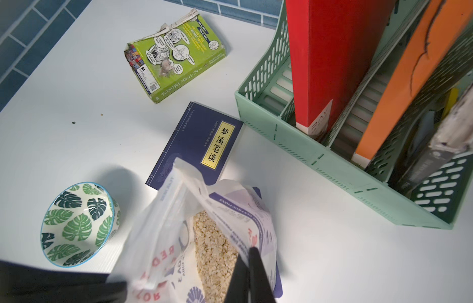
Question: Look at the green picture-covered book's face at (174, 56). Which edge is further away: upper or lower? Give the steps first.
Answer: Normal (right, down, forward): x=-0.02, y=-0.20, z=-0.98
Result: the upper edge

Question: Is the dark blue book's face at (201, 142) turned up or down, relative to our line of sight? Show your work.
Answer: Normal (right, down, forward): x=-0.14, y=-0.31, z=-0.94
Result: up

